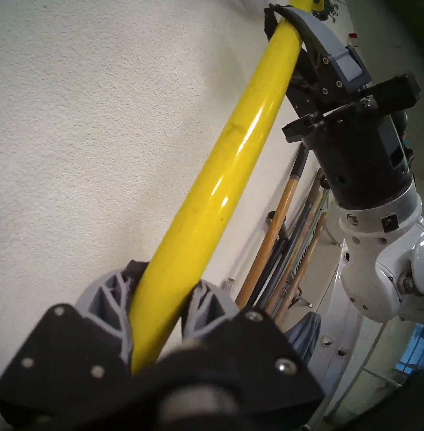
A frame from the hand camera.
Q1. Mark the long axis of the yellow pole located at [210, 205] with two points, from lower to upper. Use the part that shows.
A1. [126, 368] and [290, 22]

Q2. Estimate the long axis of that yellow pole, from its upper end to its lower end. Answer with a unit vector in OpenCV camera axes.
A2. (-0.42, 0.88, -0.20)

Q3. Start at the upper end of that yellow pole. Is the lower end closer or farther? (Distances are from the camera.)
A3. closer

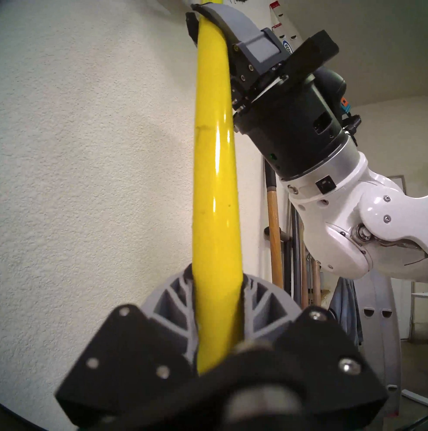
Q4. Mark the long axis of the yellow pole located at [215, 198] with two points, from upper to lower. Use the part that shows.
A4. [210, 16] and [221, 372]

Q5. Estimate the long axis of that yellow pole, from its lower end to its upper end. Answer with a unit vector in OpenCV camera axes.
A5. (-0.03, -0.98, 0.20)

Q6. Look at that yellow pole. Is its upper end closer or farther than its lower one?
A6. farther

